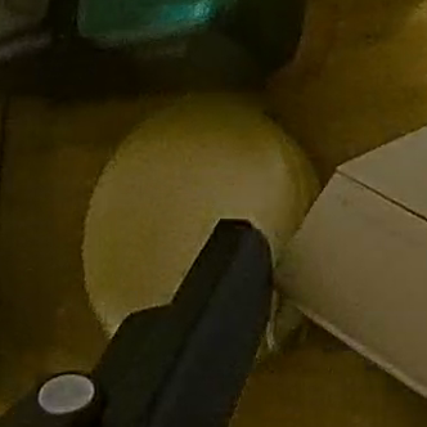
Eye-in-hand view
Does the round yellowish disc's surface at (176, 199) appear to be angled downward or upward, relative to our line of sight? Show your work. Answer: Normal (right, down, forward): [-0.58, -0.22, -0.78]
Result: Up.
